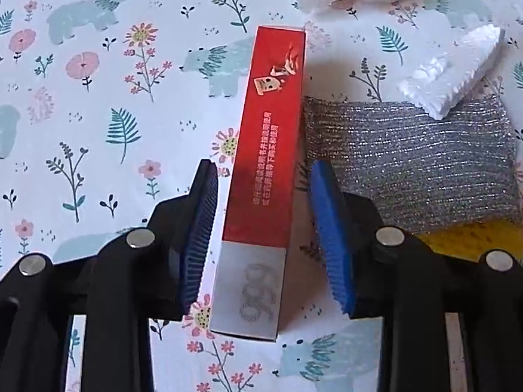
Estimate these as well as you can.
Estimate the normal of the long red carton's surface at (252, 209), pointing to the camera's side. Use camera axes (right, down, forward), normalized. [0.02, -0.31, -0.95]
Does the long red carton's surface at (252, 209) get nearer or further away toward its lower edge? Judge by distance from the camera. nearer
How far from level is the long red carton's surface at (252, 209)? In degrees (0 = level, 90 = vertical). 1°
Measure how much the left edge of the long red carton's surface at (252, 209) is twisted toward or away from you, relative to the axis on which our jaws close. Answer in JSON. {"direction": "toward", "degrees": 1}
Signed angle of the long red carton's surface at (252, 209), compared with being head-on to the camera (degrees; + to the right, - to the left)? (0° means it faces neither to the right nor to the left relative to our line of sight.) 0
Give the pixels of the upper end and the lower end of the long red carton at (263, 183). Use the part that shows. (281, 27) and (244, 337)
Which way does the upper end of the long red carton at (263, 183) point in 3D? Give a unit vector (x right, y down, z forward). [0.11, -0.94, 0.31]
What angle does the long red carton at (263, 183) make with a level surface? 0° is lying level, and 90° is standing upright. 1°
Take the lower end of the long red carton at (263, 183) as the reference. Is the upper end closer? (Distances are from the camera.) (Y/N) N
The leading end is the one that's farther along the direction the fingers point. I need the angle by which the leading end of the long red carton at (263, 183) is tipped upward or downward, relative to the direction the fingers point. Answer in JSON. {"direction": "up", "degrees": 38}
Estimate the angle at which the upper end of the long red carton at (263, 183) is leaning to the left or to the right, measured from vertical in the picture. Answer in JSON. {"direction": "right", "degrees": 7}
